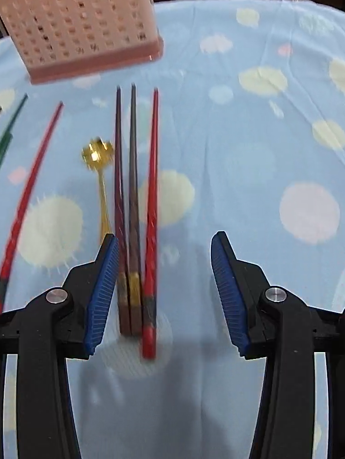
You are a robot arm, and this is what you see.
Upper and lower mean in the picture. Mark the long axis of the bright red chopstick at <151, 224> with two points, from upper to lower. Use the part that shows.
<156, 88> and <149, 359>

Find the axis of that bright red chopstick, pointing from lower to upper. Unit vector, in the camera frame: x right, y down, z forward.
[-0.01, -0.90, 0.43]

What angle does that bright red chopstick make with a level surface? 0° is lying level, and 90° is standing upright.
1 degree

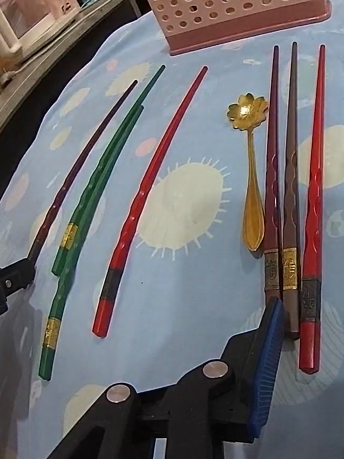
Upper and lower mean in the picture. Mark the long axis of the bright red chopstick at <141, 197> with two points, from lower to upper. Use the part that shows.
<98, 336> and <206, 66>

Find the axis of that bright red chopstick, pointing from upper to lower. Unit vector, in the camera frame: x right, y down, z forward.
[-0.28, 0.86, -0.44]

